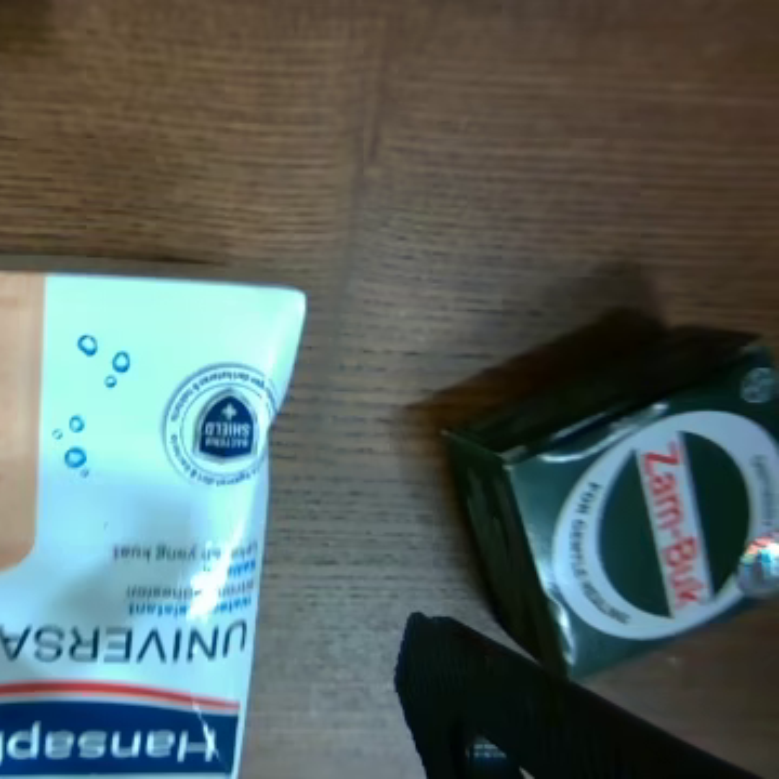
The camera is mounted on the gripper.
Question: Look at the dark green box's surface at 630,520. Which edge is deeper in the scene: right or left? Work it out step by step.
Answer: Normal (right, down, forward): x=0.42, y=0.23, z=-0.88
Result: Right

